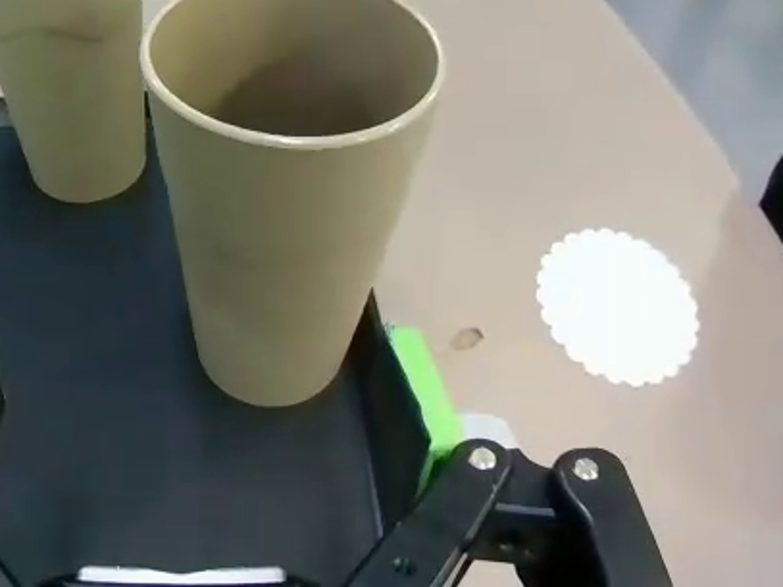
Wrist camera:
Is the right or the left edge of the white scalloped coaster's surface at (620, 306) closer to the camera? Left.
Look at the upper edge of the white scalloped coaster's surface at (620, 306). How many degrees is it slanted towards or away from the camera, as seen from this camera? 39° away.
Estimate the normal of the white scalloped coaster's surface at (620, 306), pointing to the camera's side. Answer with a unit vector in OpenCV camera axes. [0.18, -0.58, -0.80]
